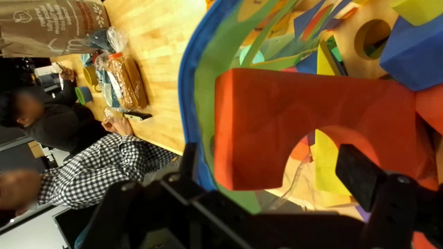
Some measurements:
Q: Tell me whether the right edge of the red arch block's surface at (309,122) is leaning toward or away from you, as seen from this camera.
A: Away
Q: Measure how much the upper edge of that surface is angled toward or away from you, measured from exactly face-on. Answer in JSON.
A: {"direction": "toward", "degrees": 2}
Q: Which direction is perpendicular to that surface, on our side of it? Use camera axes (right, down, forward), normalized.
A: [0.32, 0.04, -0.95]
